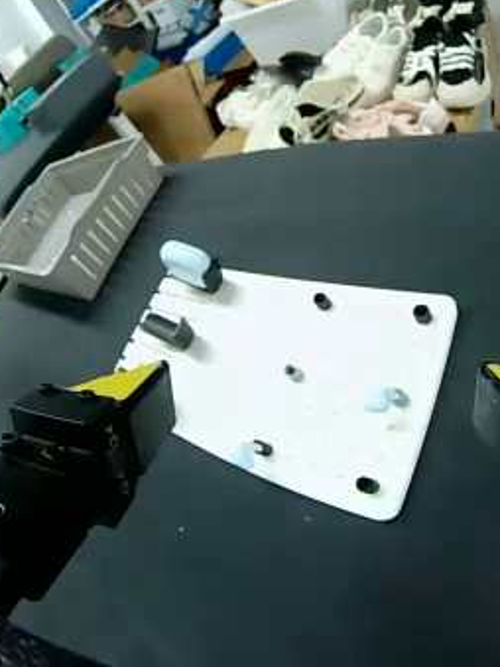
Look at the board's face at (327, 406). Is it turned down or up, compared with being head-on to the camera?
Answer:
up
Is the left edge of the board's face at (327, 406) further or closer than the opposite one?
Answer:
further
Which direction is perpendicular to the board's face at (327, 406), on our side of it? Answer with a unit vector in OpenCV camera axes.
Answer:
x=-0.52, y=-0.43, z=-0.74
